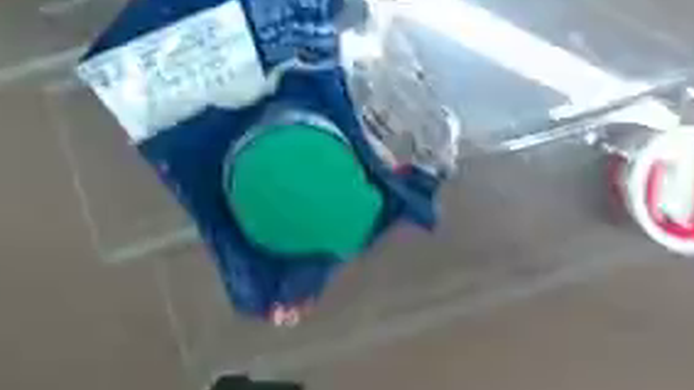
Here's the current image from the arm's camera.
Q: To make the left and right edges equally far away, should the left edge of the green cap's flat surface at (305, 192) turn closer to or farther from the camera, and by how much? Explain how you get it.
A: Normal (right, down, forward): (0.05, 0.29, -0.96)
Result: Turn it 1 degree farther from the camera
